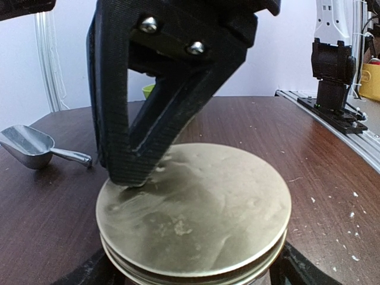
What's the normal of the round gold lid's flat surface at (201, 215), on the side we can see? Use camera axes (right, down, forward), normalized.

(-0.06, -0.86, -0.50)

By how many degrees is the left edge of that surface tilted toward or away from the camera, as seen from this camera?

Away by 2 degrees.

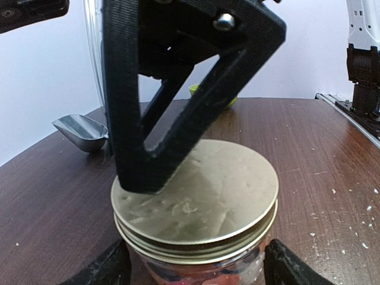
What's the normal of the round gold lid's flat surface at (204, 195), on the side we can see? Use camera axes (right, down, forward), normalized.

(-0.13, -0.90, -0.41)

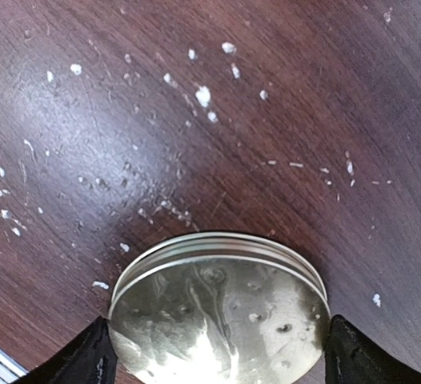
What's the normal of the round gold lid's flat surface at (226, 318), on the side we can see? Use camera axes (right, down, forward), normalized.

(0.01, 0.22, -0.97)

